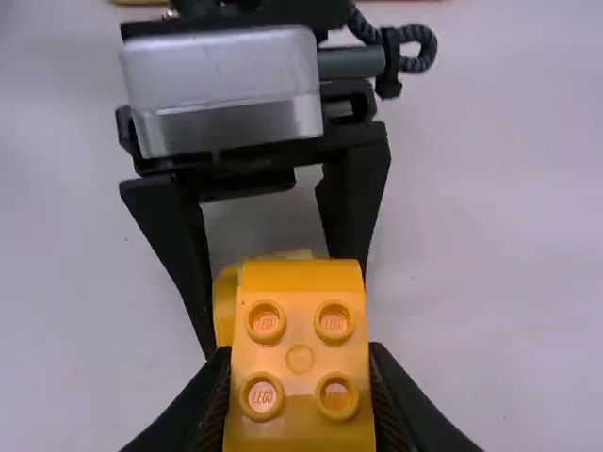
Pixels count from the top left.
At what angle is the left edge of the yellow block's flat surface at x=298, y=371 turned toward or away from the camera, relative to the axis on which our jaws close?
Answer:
1 deg toward the camera
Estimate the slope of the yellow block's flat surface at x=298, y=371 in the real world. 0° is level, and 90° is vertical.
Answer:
8 deg
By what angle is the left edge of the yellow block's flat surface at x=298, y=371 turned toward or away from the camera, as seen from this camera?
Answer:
1 deg away from the camera
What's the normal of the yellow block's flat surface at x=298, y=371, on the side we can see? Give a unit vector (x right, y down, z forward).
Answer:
x=-0.01, y=-0.47, z=-0.88
